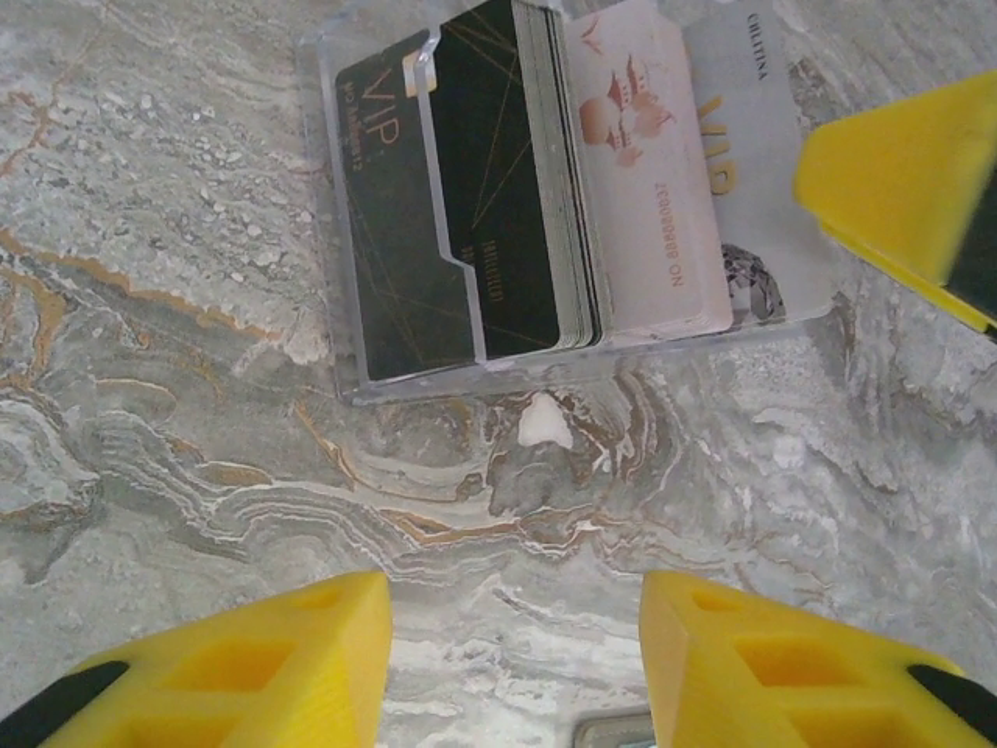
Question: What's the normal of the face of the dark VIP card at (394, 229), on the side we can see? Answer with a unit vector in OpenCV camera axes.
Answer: [-0.58, 0.00, -0.81]

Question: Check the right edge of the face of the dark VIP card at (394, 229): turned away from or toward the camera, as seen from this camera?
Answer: toward

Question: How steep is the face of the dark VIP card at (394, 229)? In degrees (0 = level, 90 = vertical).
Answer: 68°

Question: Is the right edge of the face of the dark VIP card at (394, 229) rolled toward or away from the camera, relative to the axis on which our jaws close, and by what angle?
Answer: 34° toward

